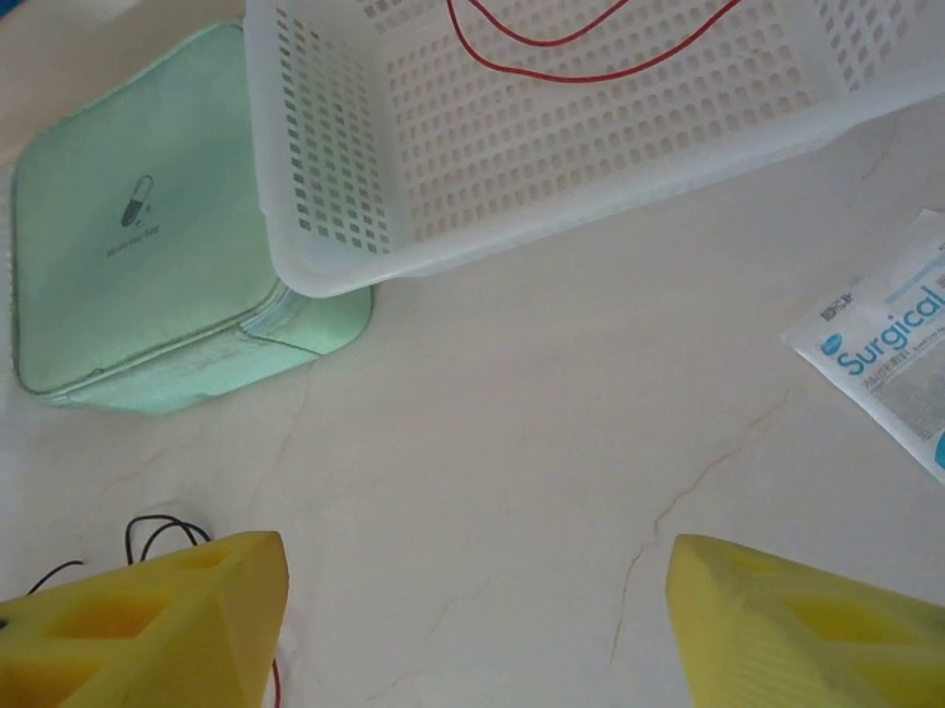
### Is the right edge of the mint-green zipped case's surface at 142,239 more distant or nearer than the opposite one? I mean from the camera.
nearer

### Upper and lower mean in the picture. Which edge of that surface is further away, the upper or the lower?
upper

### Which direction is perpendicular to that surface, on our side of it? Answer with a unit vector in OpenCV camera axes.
[-0.36, -0.18, -0.91]

